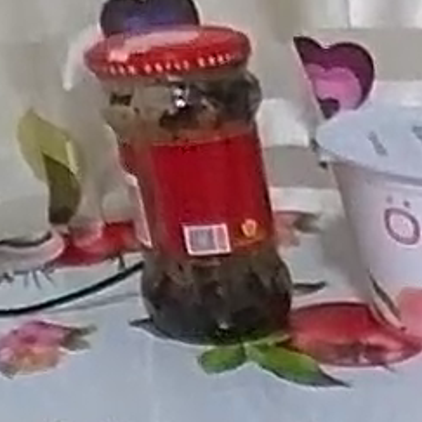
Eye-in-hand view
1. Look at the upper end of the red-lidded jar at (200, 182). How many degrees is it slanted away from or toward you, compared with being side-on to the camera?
19 degrees toward
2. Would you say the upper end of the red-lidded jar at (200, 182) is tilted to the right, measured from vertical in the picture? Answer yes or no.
no
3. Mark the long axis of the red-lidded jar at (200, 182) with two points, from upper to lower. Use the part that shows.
(164, 27) and (229, 340)
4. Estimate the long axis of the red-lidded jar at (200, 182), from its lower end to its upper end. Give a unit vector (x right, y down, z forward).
x=-0.13, y=-0.93, z=-0.35
